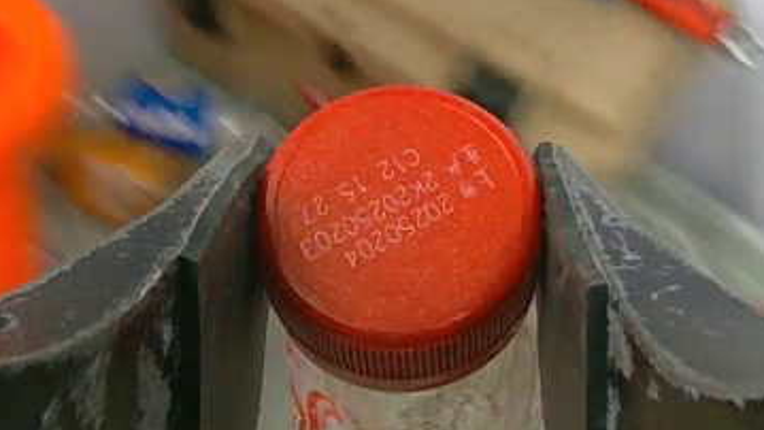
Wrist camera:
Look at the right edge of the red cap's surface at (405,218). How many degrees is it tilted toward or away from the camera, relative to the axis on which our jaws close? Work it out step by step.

Normal (right, down, forward): [-0.03, -0.34, -0.94]
Line between the fingertips: [1.00, 0.02, -0.07]
Result: 2° away

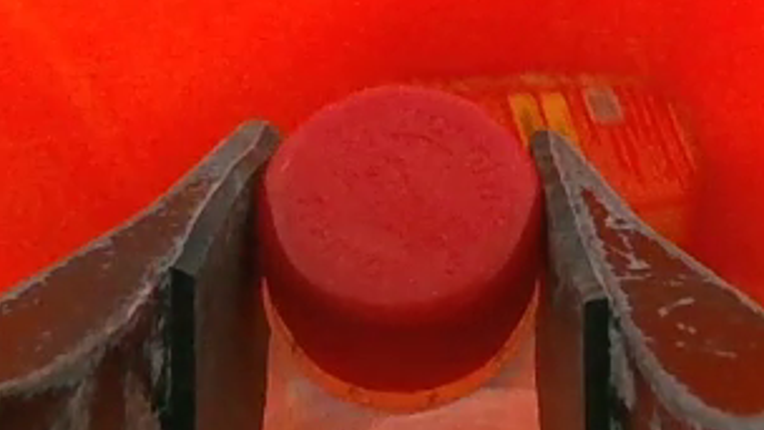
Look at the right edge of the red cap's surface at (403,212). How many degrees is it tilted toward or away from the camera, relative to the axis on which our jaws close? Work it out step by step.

Normal (right, down, forward): [0.00, -0.48, -0.88]
Line between the fingertips: [1.00, 0.02, -0.07]
Result: 3° away

